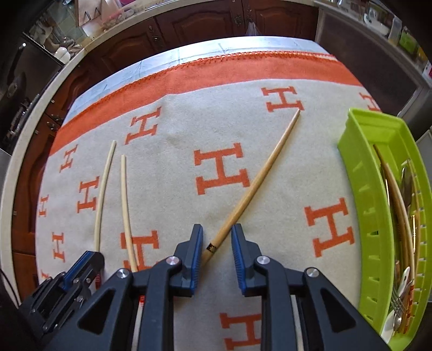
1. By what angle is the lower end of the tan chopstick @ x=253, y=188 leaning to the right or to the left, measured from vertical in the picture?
33 deg to the left
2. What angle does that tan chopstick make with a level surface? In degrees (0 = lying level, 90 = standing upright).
1 deg
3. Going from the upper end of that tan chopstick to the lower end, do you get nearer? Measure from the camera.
Yes
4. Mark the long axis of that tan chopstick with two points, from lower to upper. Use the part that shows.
x=199, y=264 and x=300, y=109
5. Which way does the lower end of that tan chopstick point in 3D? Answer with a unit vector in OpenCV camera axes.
[-0.58, 0.78, -0.24]
